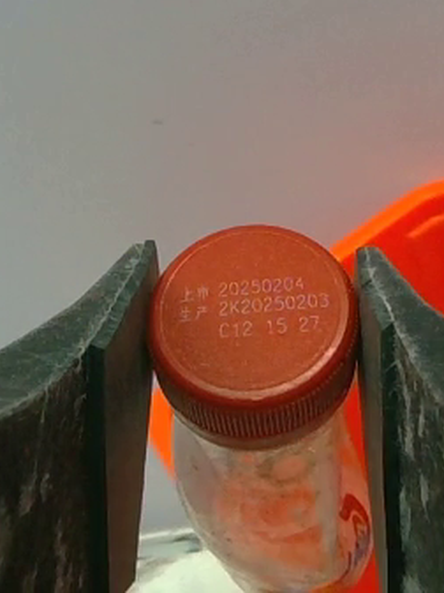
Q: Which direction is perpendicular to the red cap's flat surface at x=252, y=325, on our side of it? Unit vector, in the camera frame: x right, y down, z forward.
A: [-0.12, -0.52, -0.85]
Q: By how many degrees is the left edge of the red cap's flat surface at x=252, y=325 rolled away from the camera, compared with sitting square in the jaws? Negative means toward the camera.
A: 1
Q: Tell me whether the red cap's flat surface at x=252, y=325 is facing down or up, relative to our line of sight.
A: Up
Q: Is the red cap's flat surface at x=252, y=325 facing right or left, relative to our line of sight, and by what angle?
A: Left by 5 deg
